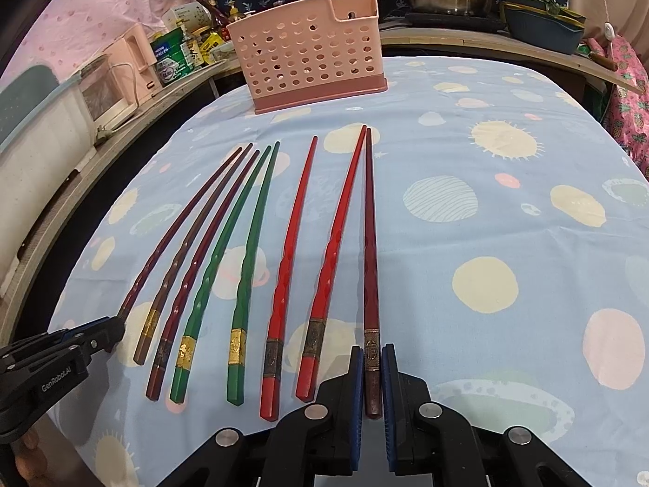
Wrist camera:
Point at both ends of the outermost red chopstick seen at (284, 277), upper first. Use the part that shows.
(315, 135) and (268, 421)
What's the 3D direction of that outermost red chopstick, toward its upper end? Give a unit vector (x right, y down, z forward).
x=0.07, y=-0.75, z=0.66
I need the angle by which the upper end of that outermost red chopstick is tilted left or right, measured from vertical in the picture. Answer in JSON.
{"direction": "right", "degrees": 9}
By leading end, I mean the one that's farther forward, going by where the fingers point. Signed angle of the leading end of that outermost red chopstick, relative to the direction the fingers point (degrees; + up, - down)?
42
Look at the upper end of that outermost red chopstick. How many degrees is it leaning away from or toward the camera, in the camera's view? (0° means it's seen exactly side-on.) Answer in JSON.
{"direction": "away", "degrees": 44}
